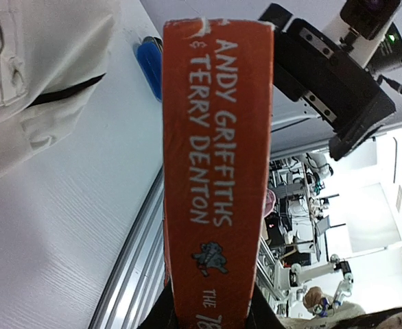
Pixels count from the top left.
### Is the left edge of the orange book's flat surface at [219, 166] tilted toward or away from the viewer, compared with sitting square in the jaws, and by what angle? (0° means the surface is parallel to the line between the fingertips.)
Away by 4 degrees

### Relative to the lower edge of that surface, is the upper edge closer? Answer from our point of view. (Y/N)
Y

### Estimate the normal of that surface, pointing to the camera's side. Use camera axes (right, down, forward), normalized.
(-0.12, 0.26, -0.96)

